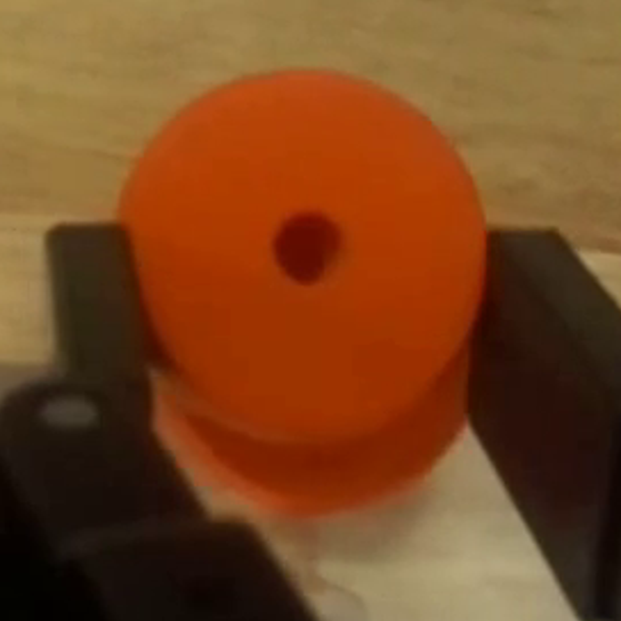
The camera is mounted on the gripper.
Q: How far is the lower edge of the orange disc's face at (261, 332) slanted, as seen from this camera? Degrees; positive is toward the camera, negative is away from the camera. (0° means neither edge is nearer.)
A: 3
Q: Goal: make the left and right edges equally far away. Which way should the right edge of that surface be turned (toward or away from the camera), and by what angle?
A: turn it 5° toward the camera
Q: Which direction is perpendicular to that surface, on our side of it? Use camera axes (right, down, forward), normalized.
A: [0.12, -0.07, -0.99]
